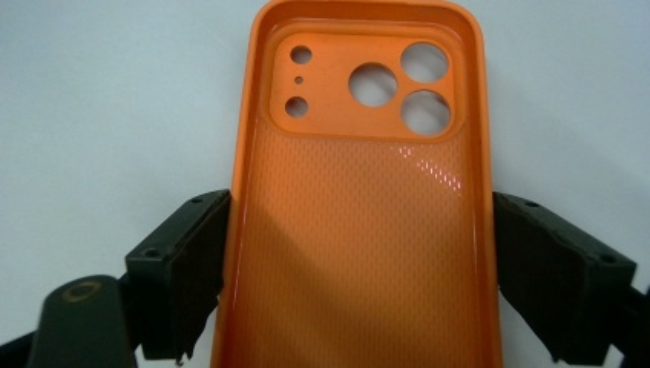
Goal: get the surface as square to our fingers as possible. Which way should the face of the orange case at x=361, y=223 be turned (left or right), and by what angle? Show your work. Normal (right, down, forward): [-0.02, -0.26, -0.97]
Fingers: [-0.01, -0.29, 0.96]
Result: turn it 2 degrees right
